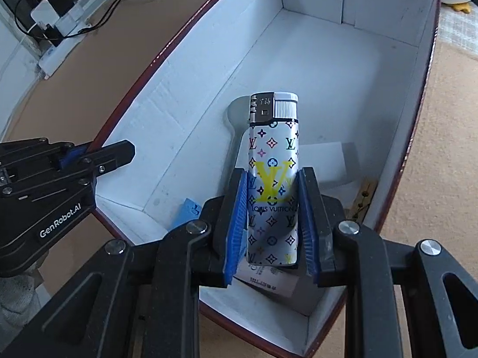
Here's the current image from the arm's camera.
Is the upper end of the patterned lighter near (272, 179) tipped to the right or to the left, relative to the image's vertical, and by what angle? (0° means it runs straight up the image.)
to the right by 1°
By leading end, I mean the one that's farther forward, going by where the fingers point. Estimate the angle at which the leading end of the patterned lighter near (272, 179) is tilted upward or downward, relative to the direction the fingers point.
upward by 58°
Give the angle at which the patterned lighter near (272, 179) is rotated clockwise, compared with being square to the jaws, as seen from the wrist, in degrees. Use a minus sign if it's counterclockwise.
2
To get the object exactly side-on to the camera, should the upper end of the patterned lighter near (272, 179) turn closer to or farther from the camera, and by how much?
turn it closer to the camera by 2°
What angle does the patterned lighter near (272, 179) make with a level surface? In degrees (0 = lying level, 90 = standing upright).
13°
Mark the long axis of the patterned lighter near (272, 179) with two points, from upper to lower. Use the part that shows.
(274, 92) and (270, 265)
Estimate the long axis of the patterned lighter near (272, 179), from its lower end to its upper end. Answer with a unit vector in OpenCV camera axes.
(0.05, -1.00, 0.03)
